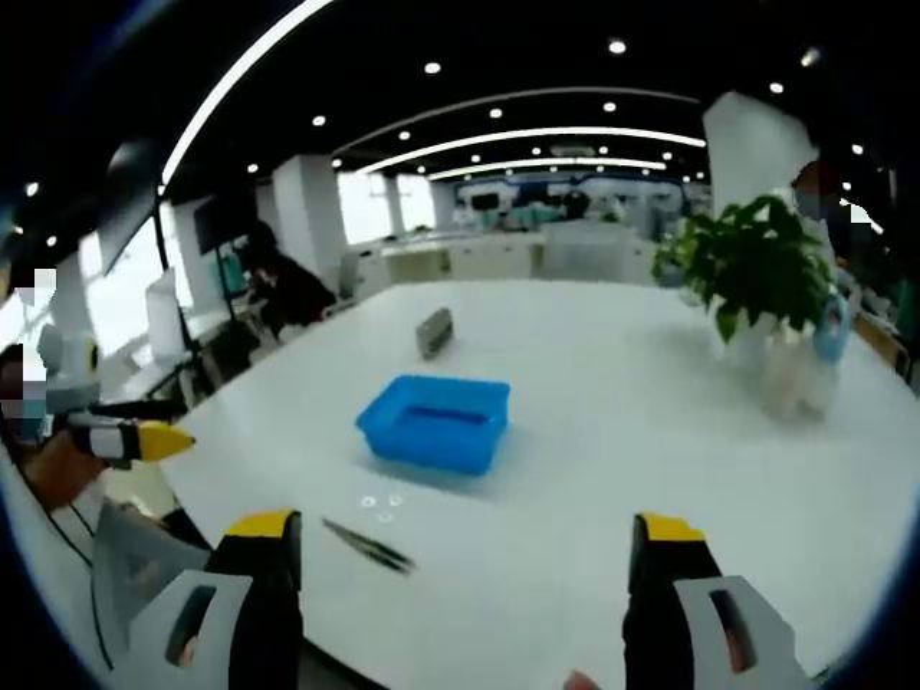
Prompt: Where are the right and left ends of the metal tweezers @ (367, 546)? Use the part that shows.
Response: (413, 570) and (322, 520)

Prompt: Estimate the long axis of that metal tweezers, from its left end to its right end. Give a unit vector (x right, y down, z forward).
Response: x=0.89, y=0.07, z=-0.44

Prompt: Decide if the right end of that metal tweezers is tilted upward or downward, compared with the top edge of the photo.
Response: down

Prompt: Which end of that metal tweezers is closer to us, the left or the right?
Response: right

